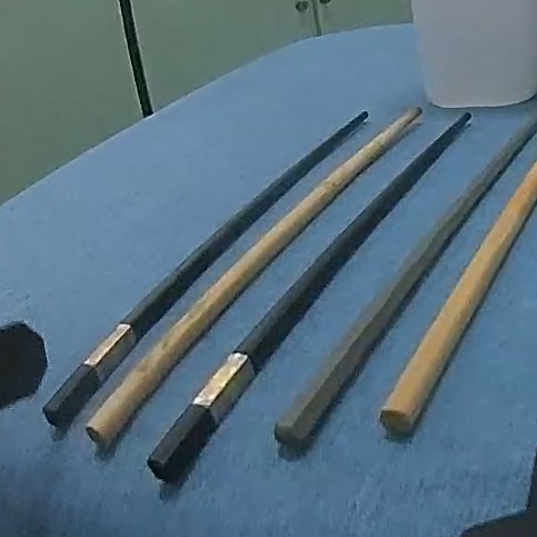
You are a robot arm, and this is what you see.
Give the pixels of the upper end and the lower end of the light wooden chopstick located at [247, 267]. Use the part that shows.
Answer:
[419, 109] and [92, 440]
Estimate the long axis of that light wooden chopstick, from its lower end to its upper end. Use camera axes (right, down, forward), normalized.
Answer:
x=0.51, y=-0.51, z=0.69
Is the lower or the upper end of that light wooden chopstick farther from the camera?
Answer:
the upper end
